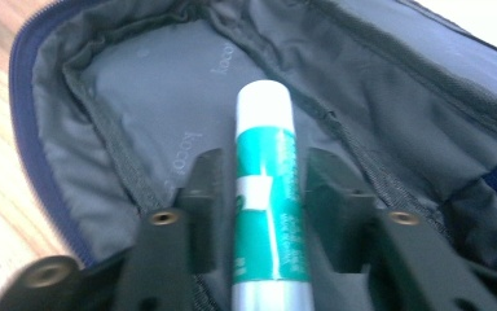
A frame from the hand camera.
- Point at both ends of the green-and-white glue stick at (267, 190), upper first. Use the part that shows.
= (262, 80) and (272, 310)
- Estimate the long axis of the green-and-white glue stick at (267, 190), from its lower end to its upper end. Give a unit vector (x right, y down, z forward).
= x=-0.01, y=-0.86, z=0.51
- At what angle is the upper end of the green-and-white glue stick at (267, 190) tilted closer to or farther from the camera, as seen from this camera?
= 27° farther
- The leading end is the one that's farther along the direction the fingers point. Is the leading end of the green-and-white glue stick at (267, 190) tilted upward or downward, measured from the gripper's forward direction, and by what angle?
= 41° up
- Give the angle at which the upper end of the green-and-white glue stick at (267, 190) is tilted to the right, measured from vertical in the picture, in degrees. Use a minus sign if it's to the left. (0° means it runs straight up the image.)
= -2
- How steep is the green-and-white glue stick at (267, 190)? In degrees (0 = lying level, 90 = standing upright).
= 3°
